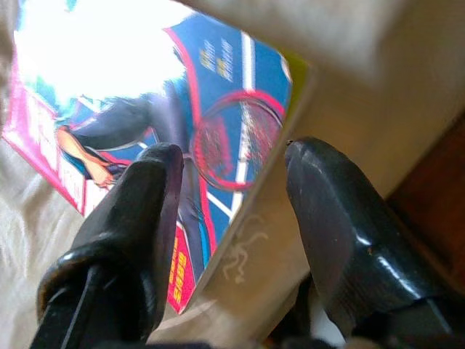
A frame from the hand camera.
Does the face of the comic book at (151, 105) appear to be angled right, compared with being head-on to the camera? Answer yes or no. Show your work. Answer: Normal (right, down, forward): [-0.46, 0.18, -0.87]
Result: no
